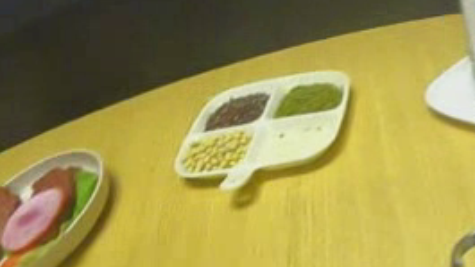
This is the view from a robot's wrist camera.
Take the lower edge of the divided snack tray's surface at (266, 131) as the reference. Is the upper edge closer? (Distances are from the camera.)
No.
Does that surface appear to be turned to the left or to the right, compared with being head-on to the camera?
Left.
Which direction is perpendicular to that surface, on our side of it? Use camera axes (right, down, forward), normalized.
x=-0.35, y=-0.82, z=-0.45
